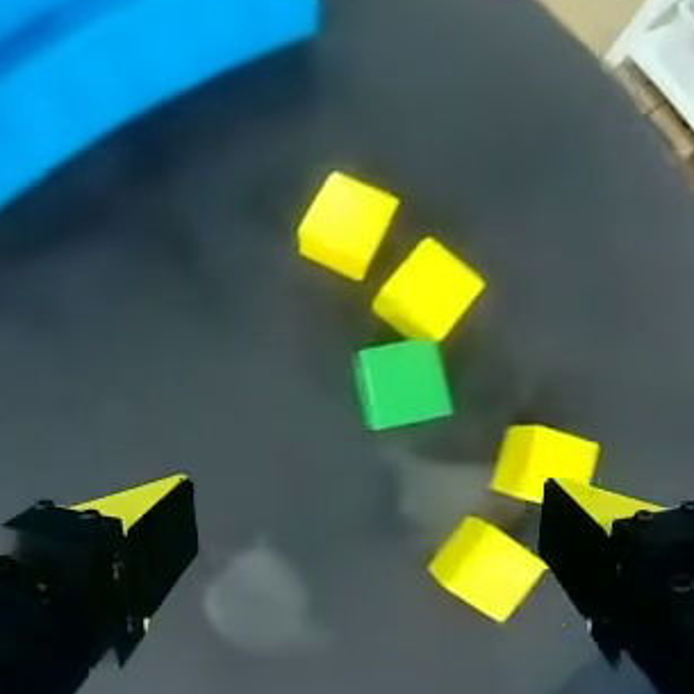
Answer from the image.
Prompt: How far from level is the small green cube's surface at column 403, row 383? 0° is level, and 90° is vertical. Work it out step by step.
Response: Normal (right, down, forward): x=0.03, y=-0.16, z=-0.99
Up: x=0.04, y=-0.17, z=-0.98
Result: 1 degree

